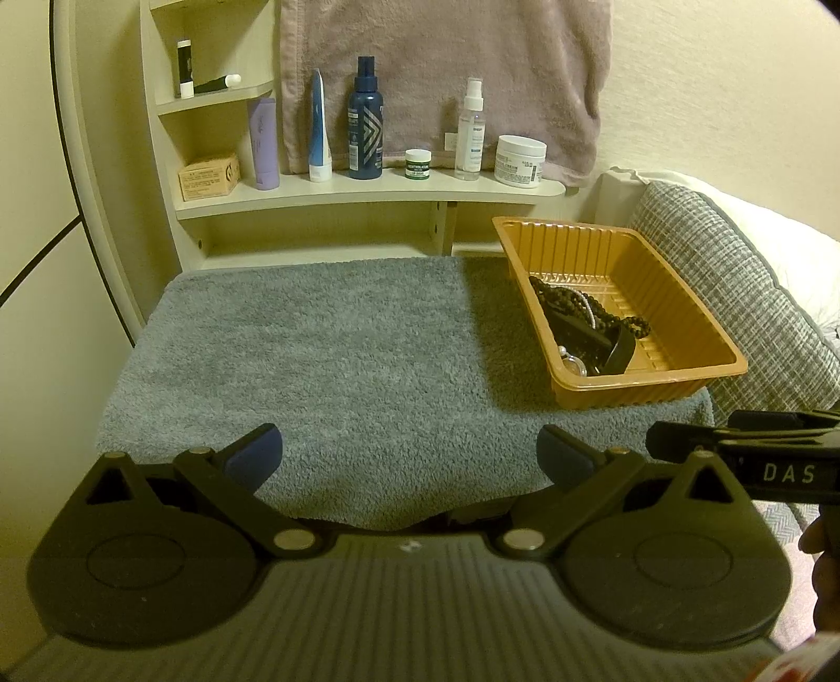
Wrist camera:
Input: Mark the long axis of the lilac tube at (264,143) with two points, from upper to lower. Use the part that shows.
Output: (261,97) and (268,190)
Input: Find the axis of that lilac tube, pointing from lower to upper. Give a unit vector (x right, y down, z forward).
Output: [0.05, -0.78, -0.63]
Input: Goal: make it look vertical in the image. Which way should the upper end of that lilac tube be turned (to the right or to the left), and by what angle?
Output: Turn it 4° to the right
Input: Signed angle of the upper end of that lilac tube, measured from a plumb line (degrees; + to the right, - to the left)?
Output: 1
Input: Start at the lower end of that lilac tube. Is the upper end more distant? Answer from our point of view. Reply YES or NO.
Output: NO
